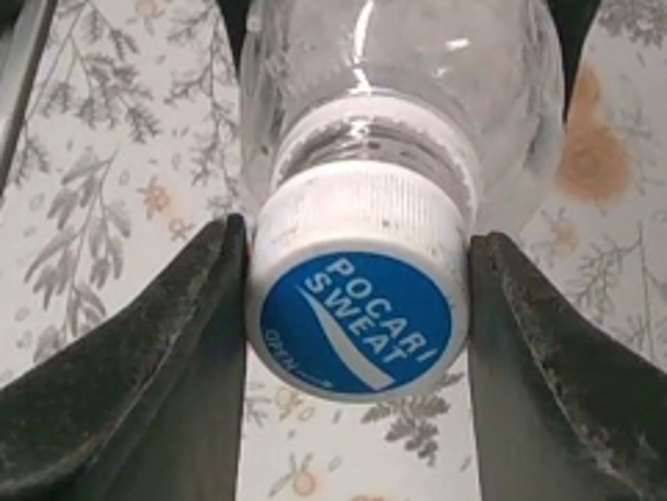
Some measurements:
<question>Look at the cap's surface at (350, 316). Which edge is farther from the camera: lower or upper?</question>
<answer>The lower edge.</answer>
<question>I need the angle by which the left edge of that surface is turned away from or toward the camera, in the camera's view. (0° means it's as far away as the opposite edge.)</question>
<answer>Toward the camera by 1 degree.</answer>
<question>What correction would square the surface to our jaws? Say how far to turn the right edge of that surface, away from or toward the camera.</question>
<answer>Turn it toward the camera by 2 degrees.</answer>
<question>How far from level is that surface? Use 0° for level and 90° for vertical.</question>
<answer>58 degrees.</answer>
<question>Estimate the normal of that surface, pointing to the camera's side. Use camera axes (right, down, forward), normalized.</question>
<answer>(0.00, 0.58, -0.81)</answer>
